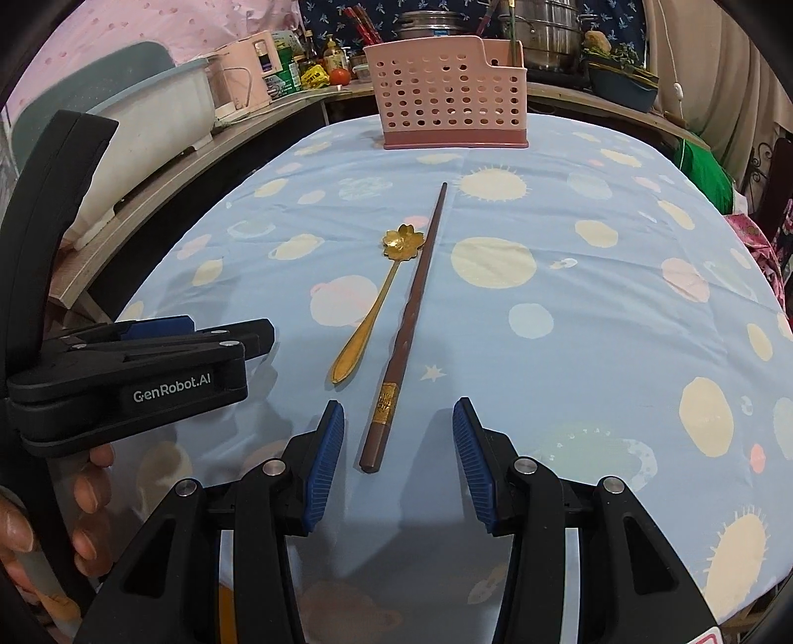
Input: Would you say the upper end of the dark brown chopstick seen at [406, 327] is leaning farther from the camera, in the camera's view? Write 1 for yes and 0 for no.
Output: 1
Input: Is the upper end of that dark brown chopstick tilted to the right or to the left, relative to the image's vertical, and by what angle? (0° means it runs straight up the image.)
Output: Right by 15°
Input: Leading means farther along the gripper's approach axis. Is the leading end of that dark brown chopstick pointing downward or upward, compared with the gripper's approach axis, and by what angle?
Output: Up by 38°
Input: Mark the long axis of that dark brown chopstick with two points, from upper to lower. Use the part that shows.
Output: [445, 182] and [367, 473]
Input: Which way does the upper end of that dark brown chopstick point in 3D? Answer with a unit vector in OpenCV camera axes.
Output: x=0.23, y=-0.76, z=0.61
